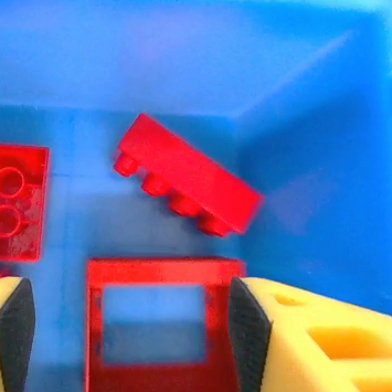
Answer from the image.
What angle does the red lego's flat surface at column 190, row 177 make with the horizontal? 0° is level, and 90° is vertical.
4 degrees.
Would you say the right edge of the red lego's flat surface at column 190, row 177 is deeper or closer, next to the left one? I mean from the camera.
Deeper.
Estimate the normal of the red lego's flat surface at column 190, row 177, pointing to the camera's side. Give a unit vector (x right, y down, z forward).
(0.27, -0.04, -0.96)
